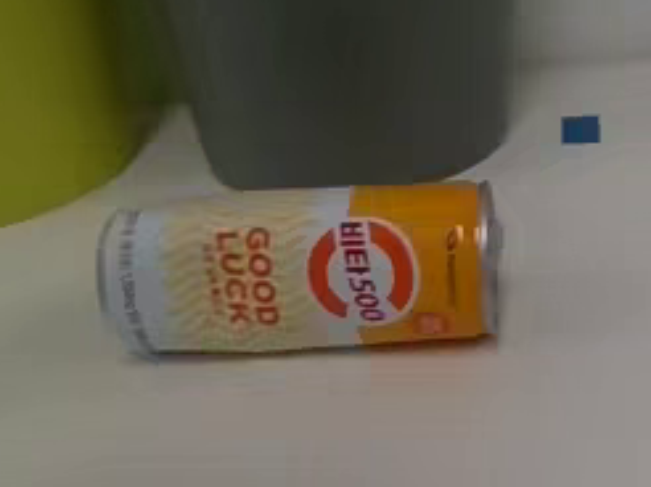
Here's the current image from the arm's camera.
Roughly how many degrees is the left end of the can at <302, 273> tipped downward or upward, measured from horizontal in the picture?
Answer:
3 degrees downward
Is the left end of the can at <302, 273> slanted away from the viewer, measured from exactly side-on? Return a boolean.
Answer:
True
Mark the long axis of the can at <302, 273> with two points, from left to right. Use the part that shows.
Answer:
<98, 283> and <500, 263>
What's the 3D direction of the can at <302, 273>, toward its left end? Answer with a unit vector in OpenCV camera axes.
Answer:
(-0.97, 0.05, 0.24)
